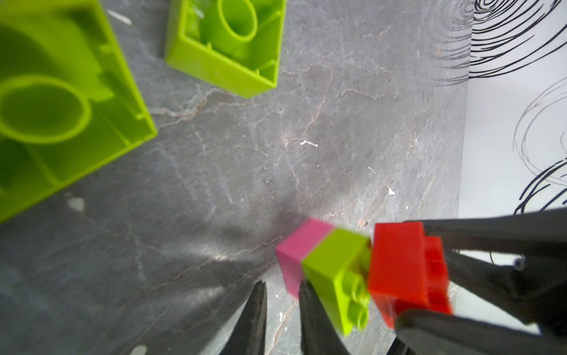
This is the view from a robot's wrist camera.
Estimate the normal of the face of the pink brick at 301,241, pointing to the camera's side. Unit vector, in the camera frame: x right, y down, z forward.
x=-0.27, y=-0.91, z=-0.32
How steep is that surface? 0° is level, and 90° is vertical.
89°
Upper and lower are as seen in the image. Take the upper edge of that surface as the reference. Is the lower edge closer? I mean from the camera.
yes
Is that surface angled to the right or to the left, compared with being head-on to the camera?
to the left
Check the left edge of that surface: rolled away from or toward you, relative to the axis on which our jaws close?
away from me
